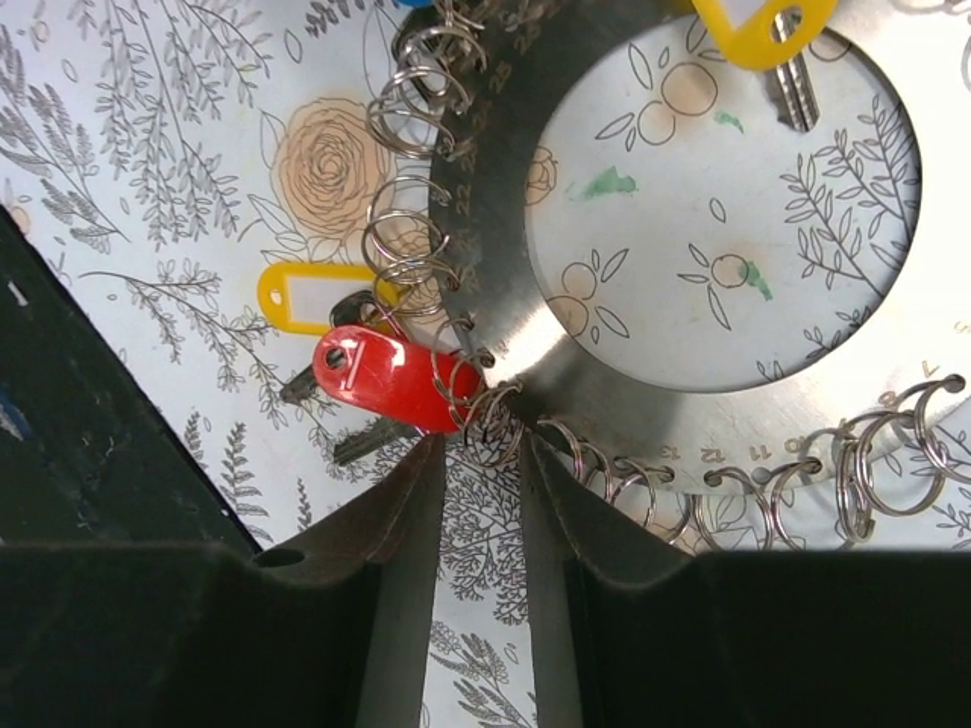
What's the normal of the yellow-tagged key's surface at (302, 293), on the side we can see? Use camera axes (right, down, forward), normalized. x=-0.32, y=0.24, z=-0.92
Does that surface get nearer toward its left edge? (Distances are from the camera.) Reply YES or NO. NO
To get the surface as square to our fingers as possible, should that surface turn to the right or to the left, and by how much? Turn it right by 22 degrees.
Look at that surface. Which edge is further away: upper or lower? Lower.
